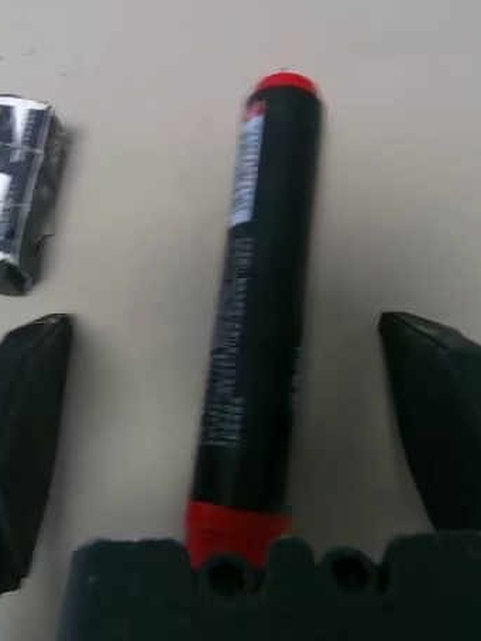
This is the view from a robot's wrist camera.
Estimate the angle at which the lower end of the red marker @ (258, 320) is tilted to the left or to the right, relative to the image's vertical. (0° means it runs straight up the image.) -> 6° left.
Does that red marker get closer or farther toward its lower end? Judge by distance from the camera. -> Closer.
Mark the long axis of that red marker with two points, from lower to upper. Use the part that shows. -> (229, 573) and (285, 72)
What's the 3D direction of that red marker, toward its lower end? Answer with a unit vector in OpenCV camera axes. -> x=-0.12, y=0.97, z=-0.20
